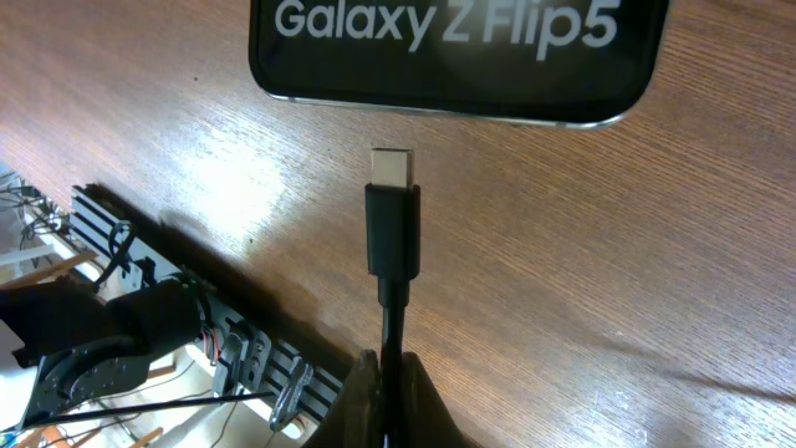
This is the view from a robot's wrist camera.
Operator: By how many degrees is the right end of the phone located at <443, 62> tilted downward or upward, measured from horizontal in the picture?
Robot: Down by 3 degrees.
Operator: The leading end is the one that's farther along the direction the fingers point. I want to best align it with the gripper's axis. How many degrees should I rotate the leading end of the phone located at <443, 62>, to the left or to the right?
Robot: Turn it right by 71 degrees.
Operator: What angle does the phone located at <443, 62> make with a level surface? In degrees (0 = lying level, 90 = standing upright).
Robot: 7 degrees.
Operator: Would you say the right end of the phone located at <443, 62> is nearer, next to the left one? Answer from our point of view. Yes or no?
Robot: Yes.
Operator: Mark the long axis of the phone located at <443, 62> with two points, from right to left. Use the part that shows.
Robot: <652, 76> and <249, 52>
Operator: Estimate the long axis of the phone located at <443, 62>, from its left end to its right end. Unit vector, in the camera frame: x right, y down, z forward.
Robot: x=0.95, y=0.17, z=-0.28
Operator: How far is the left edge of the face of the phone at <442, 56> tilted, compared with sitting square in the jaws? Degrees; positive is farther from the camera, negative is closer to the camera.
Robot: 18
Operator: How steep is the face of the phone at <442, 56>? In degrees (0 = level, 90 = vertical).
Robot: 7 degrees.
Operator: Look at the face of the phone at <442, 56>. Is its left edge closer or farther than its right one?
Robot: Farther.
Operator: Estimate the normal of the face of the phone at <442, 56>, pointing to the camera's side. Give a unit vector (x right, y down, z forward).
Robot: x=-0.31, y=0.20, z=-0.93
